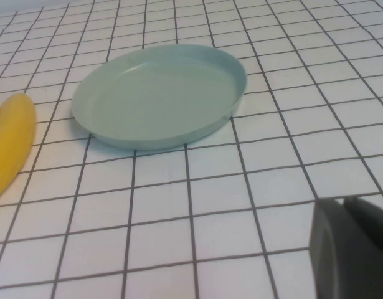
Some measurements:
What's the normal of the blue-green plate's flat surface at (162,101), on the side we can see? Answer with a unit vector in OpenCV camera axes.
[-0.13, -0.74, -0.66]
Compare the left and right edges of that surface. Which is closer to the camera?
right
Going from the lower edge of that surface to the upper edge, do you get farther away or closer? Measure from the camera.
farther away
